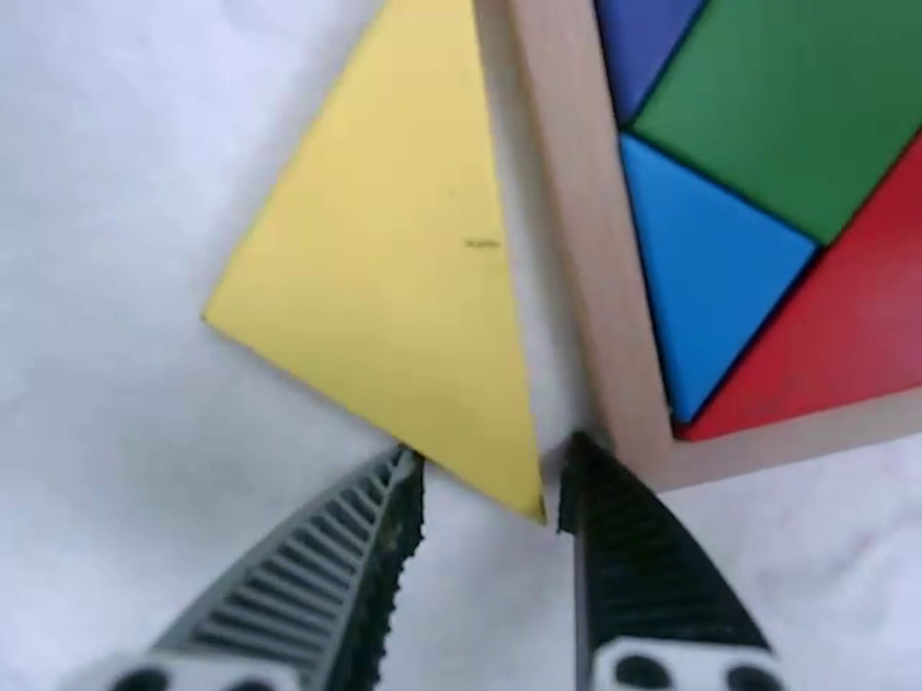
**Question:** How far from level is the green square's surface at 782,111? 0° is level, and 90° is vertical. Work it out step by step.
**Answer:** Normal (right, down, forward): (-0.02, 0.37, -0.93)
Up: (0.00, 0.35, -0.94)
Result: 1°

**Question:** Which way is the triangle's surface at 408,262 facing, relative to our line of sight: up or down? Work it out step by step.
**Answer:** Normal (right, down, forward): (0.00, 0.35, -0.94)
Result: down

